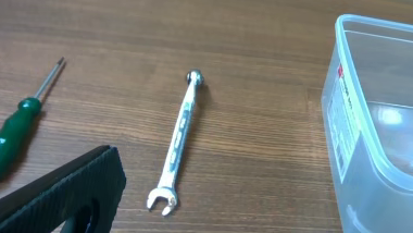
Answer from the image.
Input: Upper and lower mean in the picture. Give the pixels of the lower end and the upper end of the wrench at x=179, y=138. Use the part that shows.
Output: x=158, y=215 and x=197, y=69
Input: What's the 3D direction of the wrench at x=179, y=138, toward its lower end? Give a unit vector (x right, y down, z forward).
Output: (-0.14, 0.77, -0.62)
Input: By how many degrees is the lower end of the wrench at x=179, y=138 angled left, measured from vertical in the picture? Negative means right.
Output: 15
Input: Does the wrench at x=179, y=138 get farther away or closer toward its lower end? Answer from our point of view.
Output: closer
